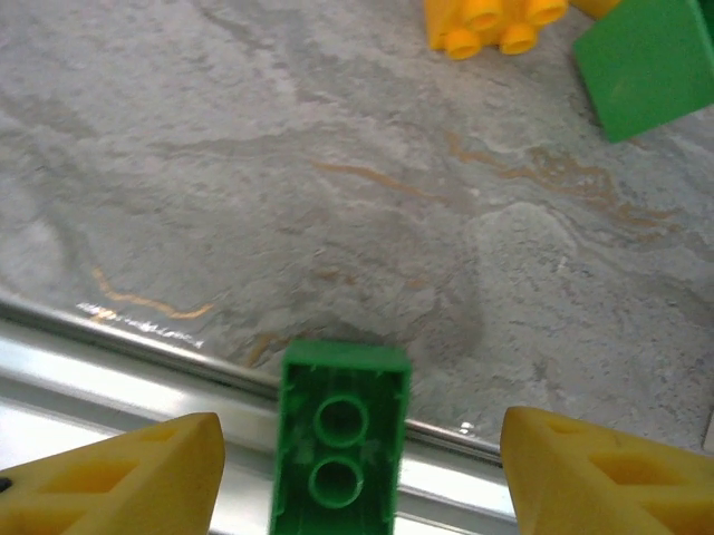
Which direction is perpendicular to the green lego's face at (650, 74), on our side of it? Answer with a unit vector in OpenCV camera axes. (-0.91, 0.40, -0.04)
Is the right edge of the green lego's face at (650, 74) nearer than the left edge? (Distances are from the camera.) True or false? True.
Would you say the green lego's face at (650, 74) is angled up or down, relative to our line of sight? Down.
